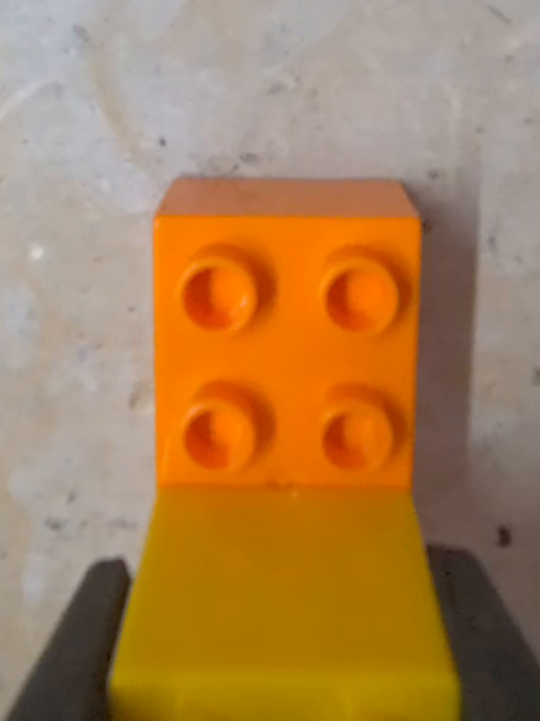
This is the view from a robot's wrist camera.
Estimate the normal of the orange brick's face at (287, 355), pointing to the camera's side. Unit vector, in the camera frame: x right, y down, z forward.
[0.01, 0.30, -0.95]

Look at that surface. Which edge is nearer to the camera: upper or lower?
The upper edge.

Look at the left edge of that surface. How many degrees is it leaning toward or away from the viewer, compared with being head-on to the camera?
2 deg toward the viewer.

